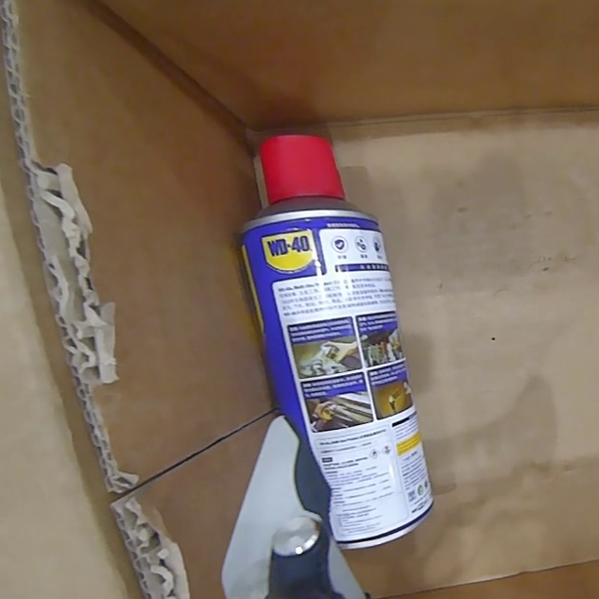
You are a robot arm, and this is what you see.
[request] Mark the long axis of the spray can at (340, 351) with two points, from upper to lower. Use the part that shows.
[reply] (287, 135) and (391, 540)
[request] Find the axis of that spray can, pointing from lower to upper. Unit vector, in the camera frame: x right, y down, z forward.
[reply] [-0.20, -0.98, 0.08]
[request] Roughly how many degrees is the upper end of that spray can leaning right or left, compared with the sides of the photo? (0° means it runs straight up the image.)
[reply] left by 14°
